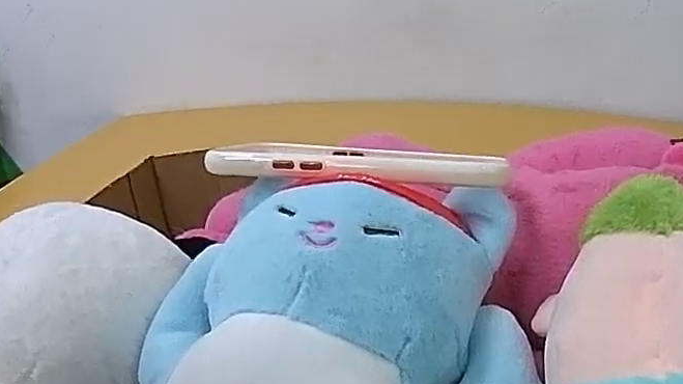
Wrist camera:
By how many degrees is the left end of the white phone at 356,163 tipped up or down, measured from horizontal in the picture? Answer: up by 3 degrees
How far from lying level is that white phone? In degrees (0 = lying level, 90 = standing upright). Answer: 3 degrees
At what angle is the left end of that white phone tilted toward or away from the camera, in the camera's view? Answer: away by 15 degrees
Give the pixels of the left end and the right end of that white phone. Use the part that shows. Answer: 204,158 and 508,175
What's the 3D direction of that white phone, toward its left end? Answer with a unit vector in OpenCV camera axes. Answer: (-0.96, -0.07, 0.27)
